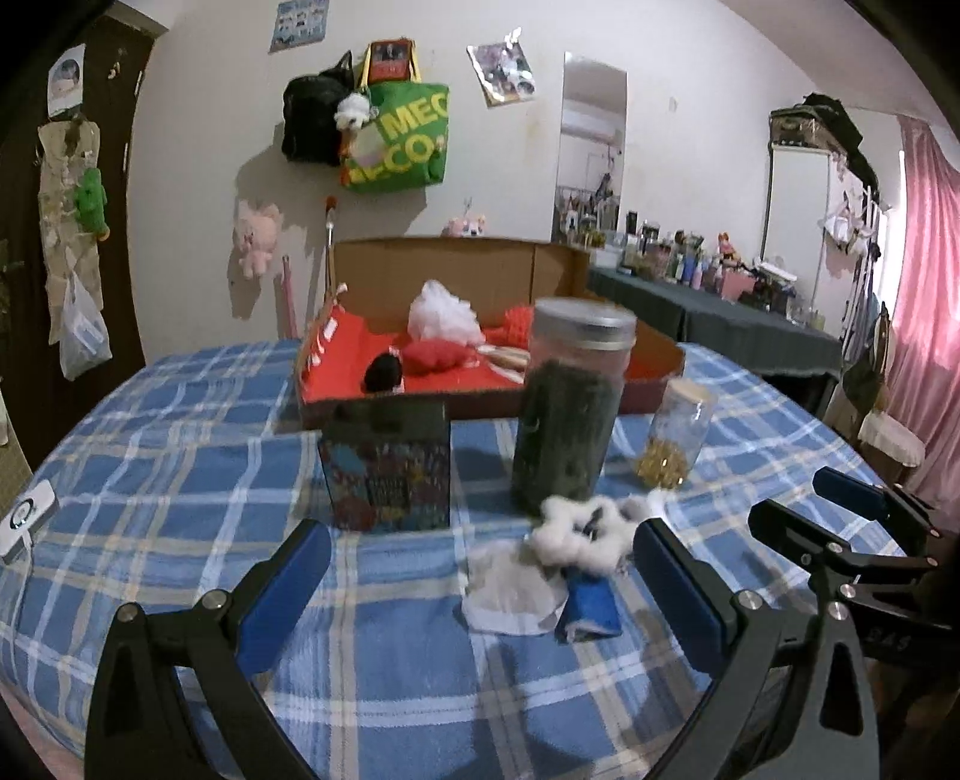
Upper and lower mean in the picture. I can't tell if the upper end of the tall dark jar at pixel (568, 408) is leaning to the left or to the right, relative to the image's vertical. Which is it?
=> right
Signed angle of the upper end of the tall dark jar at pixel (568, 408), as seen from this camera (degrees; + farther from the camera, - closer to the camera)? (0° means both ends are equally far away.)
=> -28
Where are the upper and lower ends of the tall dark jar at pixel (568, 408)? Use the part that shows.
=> (592, 297) and (538, 517)
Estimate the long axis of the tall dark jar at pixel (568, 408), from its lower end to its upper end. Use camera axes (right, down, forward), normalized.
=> [0.11, -0.90, -0.42]
